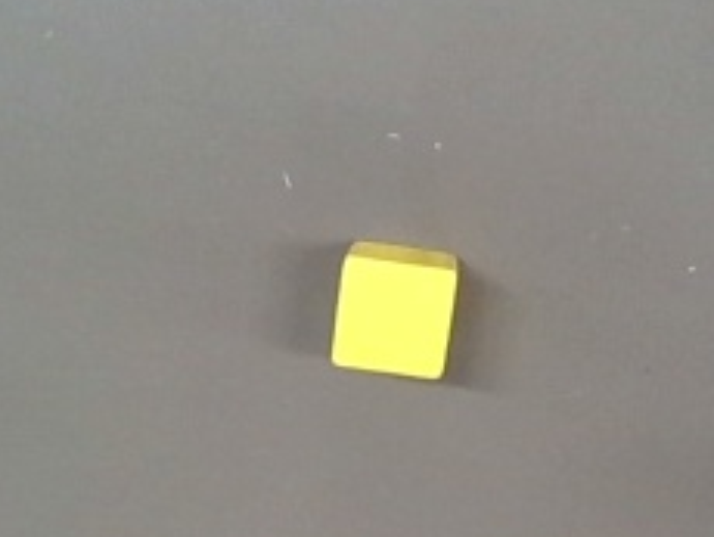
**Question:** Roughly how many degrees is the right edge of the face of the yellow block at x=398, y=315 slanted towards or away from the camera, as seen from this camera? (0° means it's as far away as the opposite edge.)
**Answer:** towards by 7°

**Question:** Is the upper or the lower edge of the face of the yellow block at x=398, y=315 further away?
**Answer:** lower

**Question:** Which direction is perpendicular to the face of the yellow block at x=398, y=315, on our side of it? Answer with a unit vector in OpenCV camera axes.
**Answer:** [-0.16, 0.12, -0.98]

